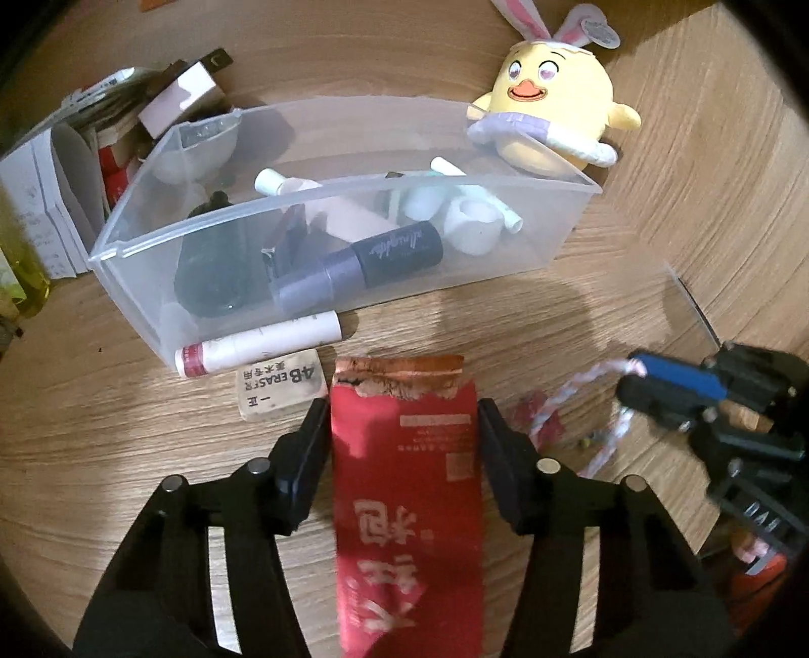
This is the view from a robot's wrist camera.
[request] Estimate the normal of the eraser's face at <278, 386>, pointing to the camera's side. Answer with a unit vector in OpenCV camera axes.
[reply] [0.14, -0.61, -0.78]
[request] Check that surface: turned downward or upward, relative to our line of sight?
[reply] up
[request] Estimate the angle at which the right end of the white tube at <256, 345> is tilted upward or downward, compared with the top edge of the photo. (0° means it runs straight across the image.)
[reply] 15 deg up
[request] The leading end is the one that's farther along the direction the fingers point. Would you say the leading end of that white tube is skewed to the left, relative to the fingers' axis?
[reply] no
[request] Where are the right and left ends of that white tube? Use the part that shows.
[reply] <339, 323> and <175, 367>
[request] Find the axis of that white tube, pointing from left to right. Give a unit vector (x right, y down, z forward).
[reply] [0.91, -0.24, 0.34]
